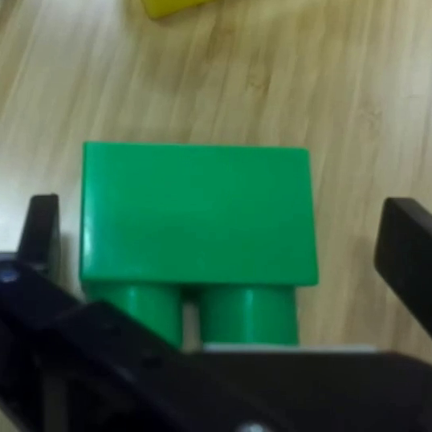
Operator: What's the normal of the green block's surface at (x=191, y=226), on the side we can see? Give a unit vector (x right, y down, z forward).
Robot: x=0.16, y=-0.16, z=-0.97
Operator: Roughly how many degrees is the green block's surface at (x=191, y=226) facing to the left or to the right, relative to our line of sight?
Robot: to the right by 7 deg
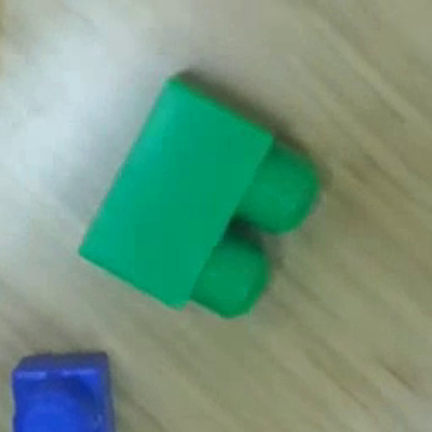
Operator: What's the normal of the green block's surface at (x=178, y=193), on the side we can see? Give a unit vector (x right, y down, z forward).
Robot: x=-0.06, y=0.22, z=-0.97
